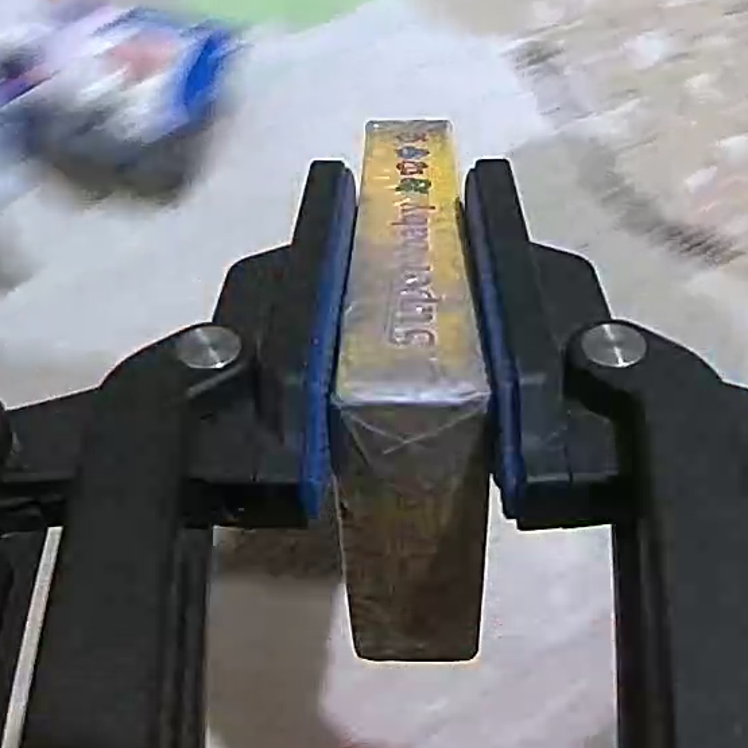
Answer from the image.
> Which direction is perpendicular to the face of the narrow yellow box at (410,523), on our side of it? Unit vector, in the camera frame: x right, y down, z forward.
(-0.04, 0.70, -0.72)
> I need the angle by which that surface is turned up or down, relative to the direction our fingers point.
1° down.
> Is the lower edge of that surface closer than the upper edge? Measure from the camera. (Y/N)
N
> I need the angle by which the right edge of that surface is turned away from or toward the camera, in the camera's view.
0°.
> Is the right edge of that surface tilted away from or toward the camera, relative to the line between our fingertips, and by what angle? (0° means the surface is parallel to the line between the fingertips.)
1° toward.
